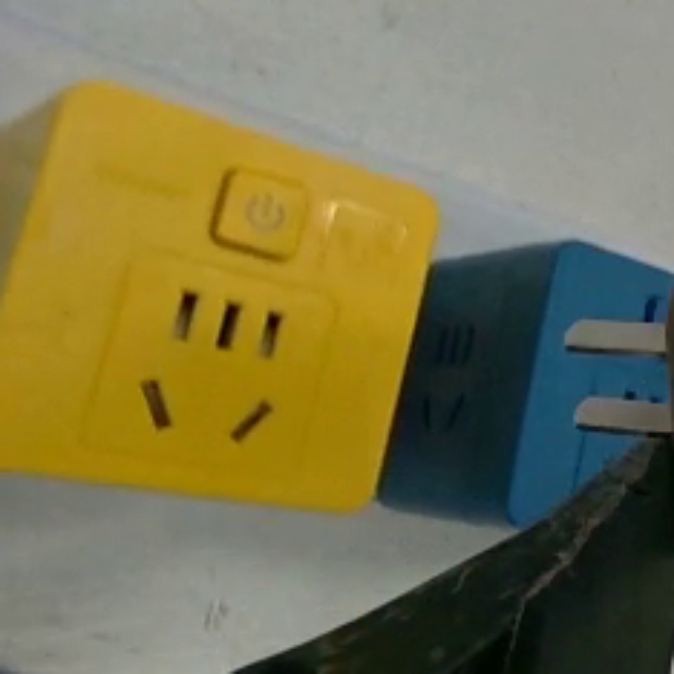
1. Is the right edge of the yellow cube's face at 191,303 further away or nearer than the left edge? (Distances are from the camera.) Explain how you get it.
Normal (right, down, forward): x=0.35, y=0.00, z=-0.94
Result: further away
